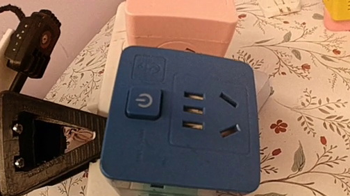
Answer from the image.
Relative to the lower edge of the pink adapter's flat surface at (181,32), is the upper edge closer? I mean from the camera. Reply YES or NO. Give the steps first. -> Normal (right, down, forward): [-0.08, 0.83, -0.56]
Result: YES
